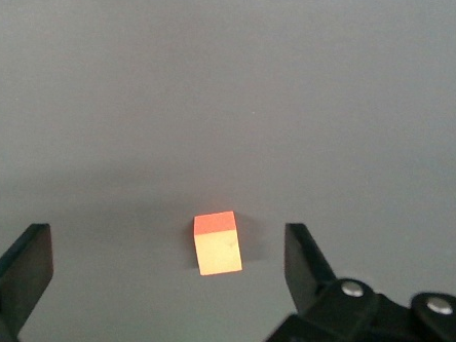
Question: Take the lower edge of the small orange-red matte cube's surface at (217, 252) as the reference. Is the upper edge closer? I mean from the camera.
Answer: yep

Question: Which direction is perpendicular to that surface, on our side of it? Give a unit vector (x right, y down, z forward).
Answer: x=0.07, y=0.29, z=-0.95

